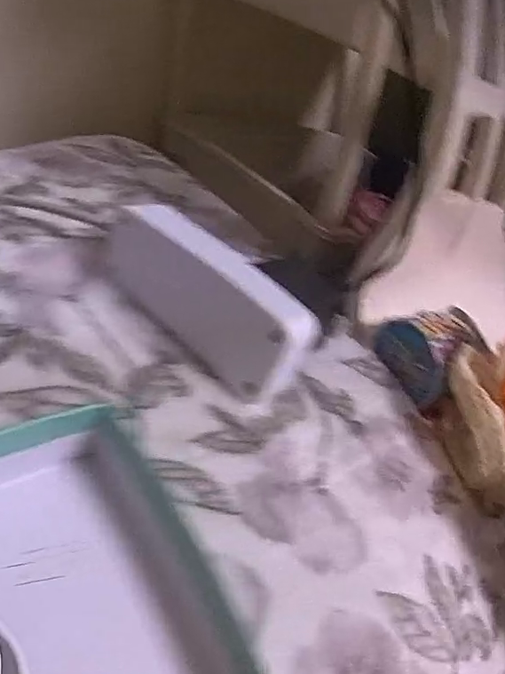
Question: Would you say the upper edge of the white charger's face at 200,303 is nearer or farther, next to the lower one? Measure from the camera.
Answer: nearer

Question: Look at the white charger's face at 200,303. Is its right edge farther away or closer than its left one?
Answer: closer

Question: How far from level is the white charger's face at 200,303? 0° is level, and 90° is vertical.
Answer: 83°

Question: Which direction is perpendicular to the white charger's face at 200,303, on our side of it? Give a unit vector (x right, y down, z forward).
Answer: [-0.54, 0.21, -0.81]

